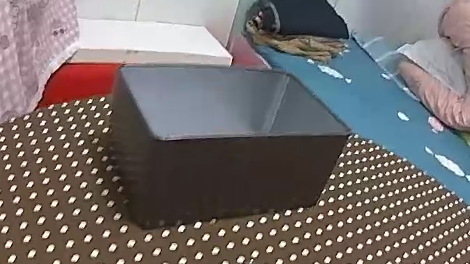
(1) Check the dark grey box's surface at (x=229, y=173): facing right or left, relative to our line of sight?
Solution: Right.
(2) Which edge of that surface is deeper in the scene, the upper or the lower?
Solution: Lower.
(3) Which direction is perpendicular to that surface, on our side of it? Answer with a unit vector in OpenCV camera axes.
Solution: x=0.41, y=0.56, z=-0.71
